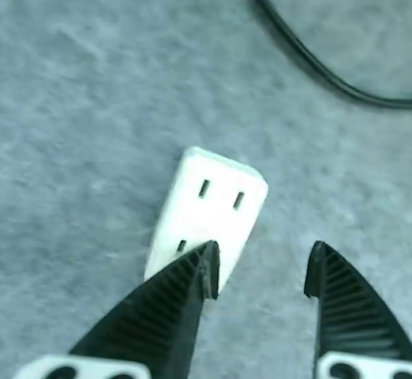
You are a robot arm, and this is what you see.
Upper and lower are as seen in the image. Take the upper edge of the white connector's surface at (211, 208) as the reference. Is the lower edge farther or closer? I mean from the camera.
Farther.
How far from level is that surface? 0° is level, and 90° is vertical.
11°.
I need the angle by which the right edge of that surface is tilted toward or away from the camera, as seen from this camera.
Toward the camera by 1°.
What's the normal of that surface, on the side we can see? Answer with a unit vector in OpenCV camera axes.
[-0.03, 0.38, -0.92]
